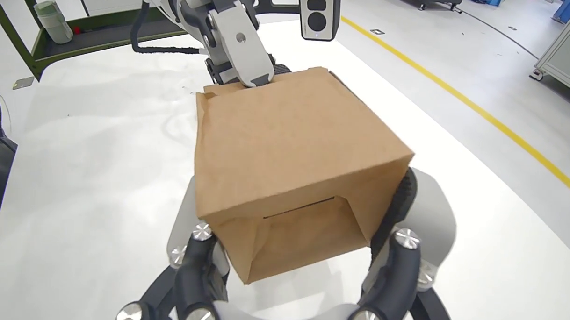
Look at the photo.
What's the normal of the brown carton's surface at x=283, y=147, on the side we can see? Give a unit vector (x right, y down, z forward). x=-0.12, y=-0.68, z=-0.72
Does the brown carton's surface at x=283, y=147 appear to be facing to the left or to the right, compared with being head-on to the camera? To the left
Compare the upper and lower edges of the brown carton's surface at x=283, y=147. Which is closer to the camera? The lower edge
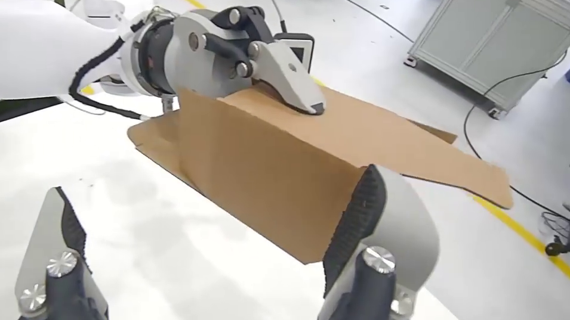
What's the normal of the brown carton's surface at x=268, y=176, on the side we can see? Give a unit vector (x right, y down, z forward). x=-0.47, y=0.38, z=-0.80
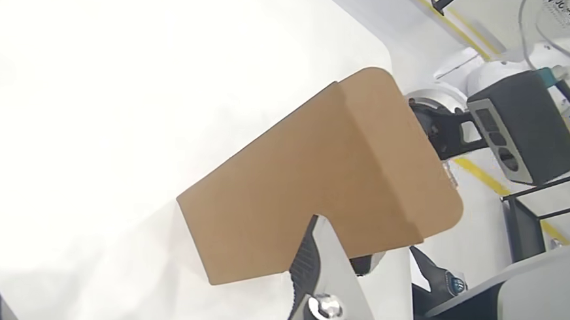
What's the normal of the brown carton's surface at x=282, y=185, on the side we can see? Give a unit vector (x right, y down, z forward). x=-0.54, y=0.17, z=-0.83
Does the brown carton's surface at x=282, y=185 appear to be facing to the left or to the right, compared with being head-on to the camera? To the left
